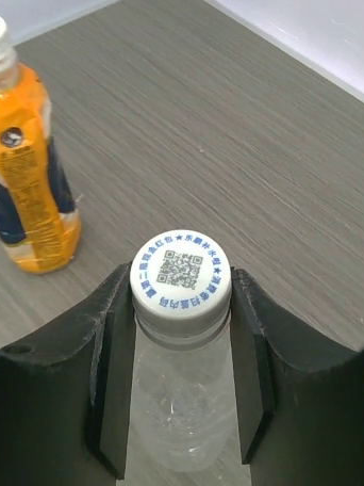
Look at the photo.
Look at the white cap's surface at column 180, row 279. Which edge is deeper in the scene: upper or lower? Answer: the upper edge
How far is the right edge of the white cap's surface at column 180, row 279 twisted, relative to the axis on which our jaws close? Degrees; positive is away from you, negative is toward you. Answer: -2
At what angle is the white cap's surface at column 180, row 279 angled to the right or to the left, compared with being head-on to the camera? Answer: 3° to the left
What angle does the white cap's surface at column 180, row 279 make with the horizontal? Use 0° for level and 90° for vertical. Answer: 8°
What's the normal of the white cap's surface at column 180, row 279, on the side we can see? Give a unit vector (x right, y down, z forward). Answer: (-0.05, -0.52, -0.85)
